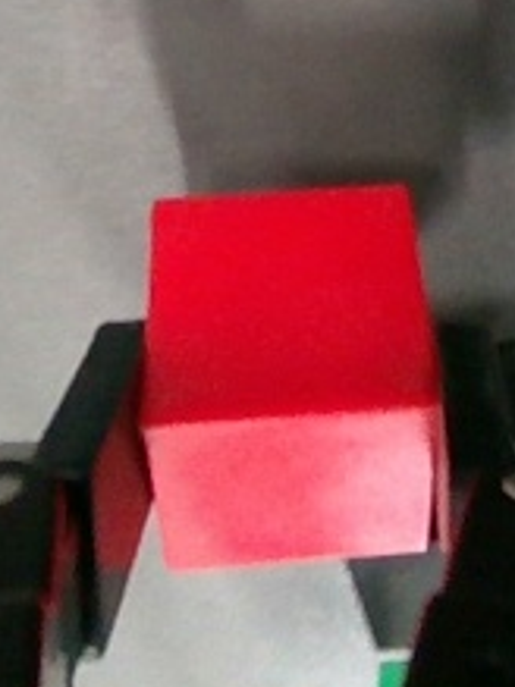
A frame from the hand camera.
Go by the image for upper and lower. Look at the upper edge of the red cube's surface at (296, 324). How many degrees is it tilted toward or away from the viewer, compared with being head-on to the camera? 34 deg away
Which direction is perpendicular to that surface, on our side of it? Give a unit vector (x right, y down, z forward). [-0.03, -0.55, -0.84]
